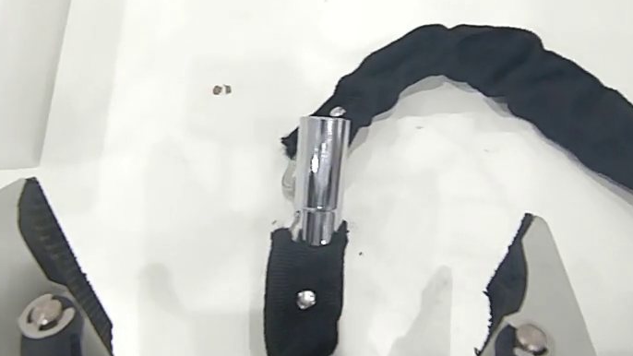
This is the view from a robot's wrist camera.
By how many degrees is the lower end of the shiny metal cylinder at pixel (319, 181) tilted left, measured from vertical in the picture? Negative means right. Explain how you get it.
Ends: lower (314, 245); upper (324, 116)
Result: 4
